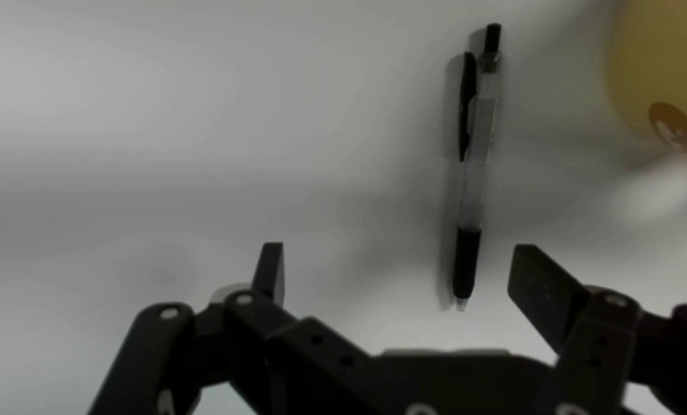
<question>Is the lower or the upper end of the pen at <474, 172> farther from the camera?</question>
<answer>lower</answer>
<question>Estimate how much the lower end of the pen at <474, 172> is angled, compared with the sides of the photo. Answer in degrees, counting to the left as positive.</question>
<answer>5</answer>
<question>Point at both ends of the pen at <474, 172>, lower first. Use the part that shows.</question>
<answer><462, 311> and <487, 24></answer>
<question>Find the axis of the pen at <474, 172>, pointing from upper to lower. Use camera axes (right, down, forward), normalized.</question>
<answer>(0.06, 0.90, 0.44)</answer>
